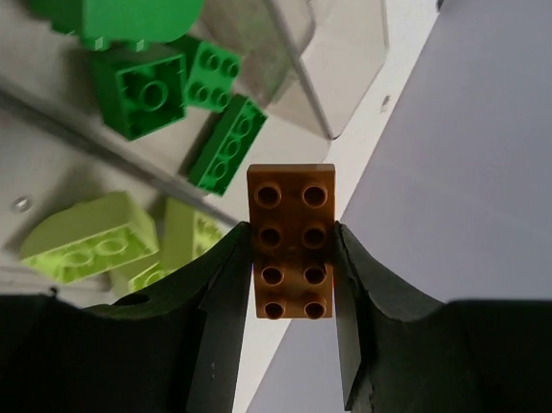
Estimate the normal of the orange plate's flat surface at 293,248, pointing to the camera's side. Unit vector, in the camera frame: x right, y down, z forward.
(-0.10, 0.33, -0.94)
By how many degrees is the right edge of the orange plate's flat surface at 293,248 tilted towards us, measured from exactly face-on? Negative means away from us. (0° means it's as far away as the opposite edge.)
3
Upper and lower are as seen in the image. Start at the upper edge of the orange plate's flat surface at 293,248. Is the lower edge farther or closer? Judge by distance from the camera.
farther
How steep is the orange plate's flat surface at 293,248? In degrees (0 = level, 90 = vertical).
63°
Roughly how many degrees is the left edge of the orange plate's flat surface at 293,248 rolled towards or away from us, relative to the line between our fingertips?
1° away from us
